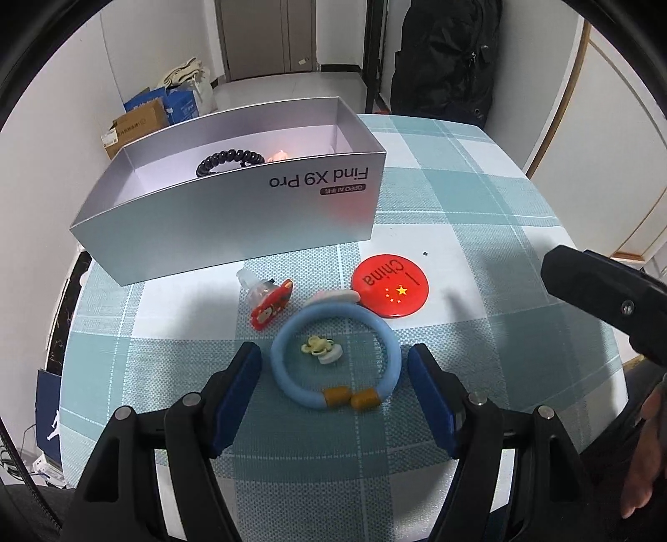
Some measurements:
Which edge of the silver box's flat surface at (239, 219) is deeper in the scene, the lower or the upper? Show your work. Normal (right, down, forward): x=0.21, y=0.81, z=-0.55
Result: Lower
